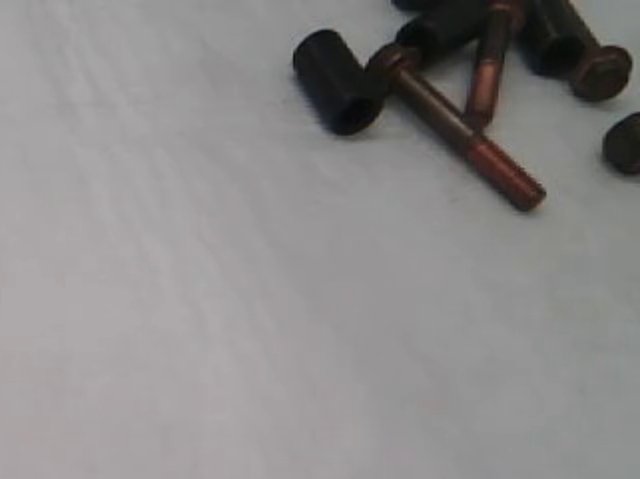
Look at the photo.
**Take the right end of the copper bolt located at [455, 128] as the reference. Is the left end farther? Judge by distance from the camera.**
yes

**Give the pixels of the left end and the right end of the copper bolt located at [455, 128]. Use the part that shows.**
[377, 53] and [534, 205]

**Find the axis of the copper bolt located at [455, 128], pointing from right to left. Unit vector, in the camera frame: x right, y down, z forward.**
[-0.65, -0.72, 0.26]

